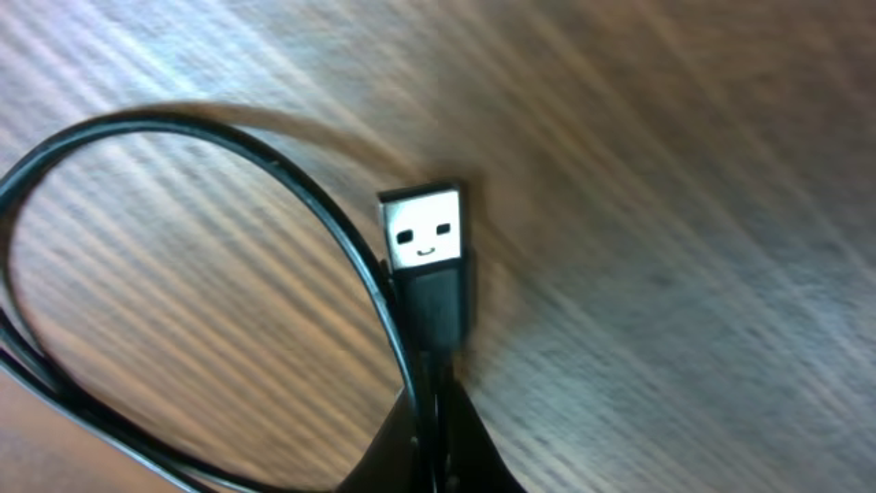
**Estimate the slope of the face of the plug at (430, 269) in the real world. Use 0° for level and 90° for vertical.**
16 deg

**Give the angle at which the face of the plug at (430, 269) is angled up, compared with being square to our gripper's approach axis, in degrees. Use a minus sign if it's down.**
-5

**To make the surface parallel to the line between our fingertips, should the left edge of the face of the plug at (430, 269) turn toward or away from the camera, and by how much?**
turn it away from the camera by 6 deg

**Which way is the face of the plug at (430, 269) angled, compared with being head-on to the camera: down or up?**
down

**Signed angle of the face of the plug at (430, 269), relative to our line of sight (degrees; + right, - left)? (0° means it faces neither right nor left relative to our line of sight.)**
6

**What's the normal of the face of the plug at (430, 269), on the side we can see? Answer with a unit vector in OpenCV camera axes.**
[0.10, 0.51, -0.85]

